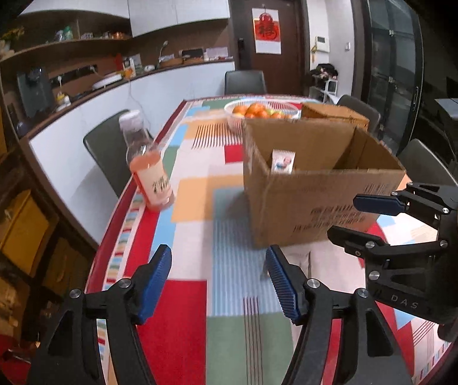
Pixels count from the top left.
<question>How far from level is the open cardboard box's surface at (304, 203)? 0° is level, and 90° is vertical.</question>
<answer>88 deg</answer>
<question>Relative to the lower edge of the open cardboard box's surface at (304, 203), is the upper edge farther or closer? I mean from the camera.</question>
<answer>closer</answer>
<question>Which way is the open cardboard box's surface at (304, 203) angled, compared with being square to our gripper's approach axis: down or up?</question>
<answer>down</answer>
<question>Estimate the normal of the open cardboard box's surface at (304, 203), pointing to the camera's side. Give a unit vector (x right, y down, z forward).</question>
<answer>(0.04, 0.70, -0.71)</answer>
